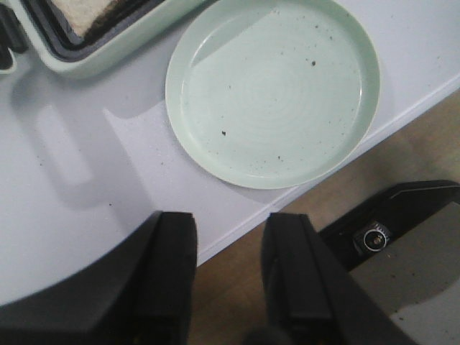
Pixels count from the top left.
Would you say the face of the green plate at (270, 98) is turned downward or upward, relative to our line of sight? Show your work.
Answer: Normal (right, down, forward): [-0.18, -0.09, -0.98]
Result: Up
